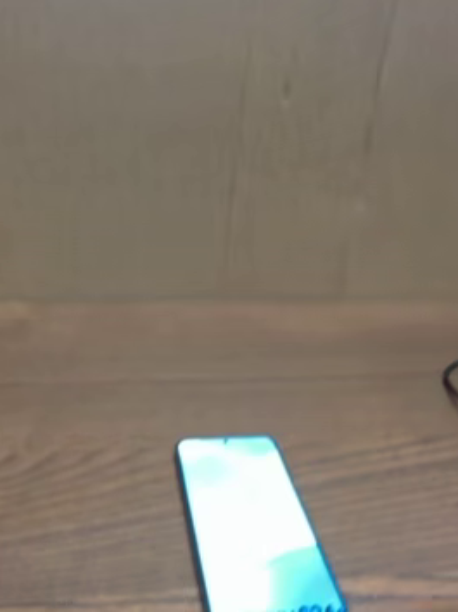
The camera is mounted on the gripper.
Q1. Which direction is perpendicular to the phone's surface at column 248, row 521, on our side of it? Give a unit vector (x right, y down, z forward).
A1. [0.08, -0.89, -0.45]

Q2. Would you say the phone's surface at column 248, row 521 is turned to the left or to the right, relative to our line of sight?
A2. Right.

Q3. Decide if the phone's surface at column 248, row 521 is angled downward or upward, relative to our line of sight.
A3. Up.

